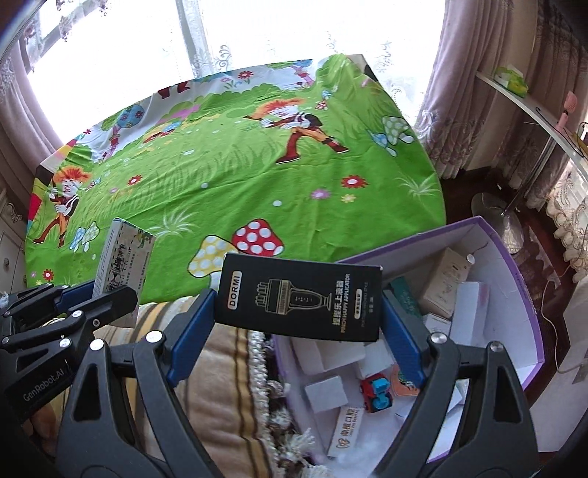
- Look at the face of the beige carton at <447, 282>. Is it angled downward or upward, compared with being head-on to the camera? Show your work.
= Normal (right, down, forward): [-0.11, -0.52, -0.84]
Result: Up
